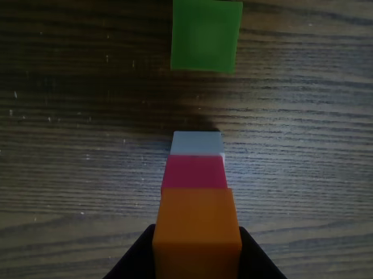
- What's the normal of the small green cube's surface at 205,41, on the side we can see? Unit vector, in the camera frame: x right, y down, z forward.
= x=-0.01, y=0.42, z=-0.91
